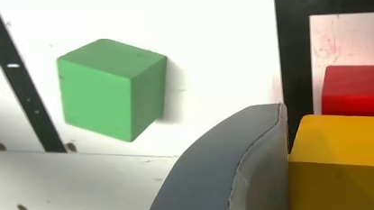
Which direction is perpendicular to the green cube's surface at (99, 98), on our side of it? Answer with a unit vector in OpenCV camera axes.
x=-0.38, y=0.42, z=-0.82
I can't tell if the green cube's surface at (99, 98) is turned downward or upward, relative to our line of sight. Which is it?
Downward
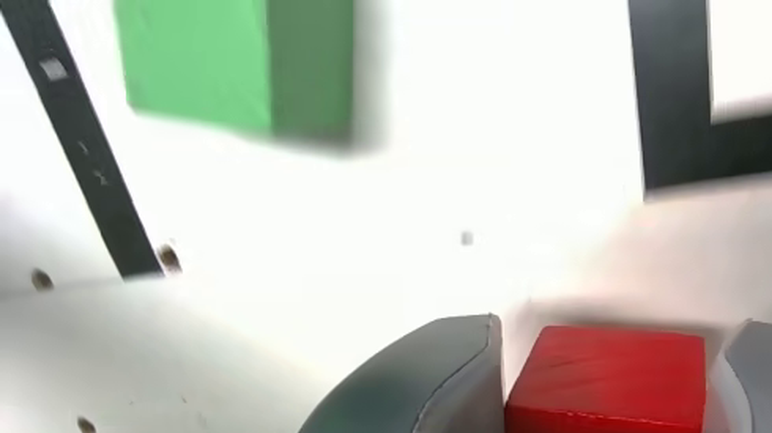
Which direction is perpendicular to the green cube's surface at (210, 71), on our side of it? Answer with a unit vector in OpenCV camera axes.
x=-0.41, y=0.21, z=-0.89
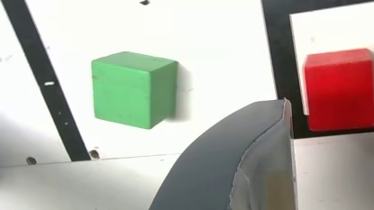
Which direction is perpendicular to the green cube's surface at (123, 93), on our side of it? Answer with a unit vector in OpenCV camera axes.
x=-0.38, y=0.29, z=-0.88
